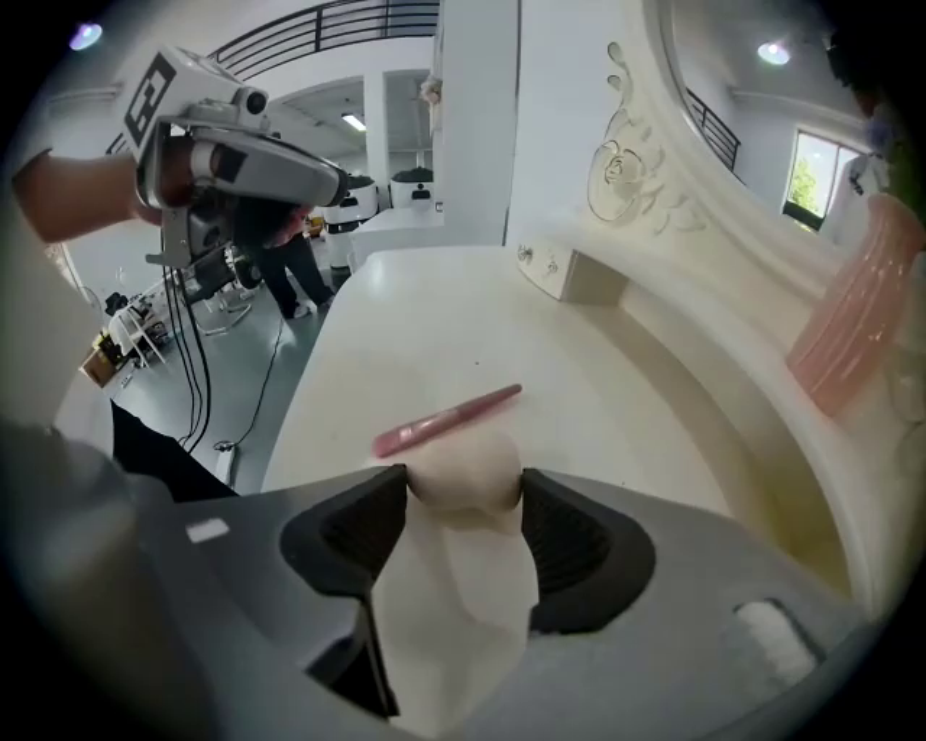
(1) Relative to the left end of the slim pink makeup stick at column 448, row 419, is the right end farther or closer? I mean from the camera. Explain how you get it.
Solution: Ends: right column 521, row 386; left column 371, row 451
Axis, left to right (right, down, forward): [0.89, -0.35, 0.29]
Result: farther
